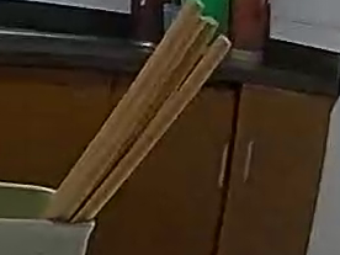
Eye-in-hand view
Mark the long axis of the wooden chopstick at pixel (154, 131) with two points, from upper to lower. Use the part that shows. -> (226, 37) and (77, 224)
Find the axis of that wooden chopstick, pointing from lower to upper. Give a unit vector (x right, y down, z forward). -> x=0.64, y=-0.74, z=-0.20
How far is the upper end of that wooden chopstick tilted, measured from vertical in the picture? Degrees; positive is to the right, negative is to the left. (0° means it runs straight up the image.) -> 38
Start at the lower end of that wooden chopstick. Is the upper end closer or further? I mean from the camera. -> closer
